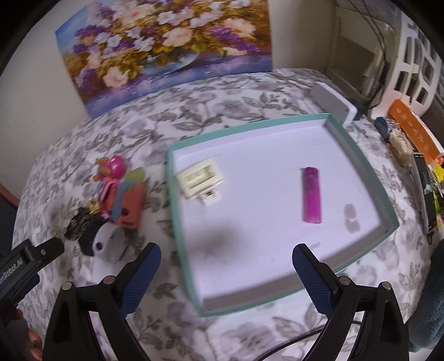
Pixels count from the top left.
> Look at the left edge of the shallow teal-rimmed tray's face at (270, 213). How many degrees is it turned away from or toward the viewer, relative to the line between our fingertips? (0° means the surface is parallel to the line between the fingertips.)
Away by 6 degrees
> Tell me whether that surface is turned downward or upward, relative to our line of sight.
Up
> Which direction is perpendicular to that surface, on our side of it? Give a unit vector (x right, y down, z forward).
x=-0.12, y=-0.51, z=-0.85
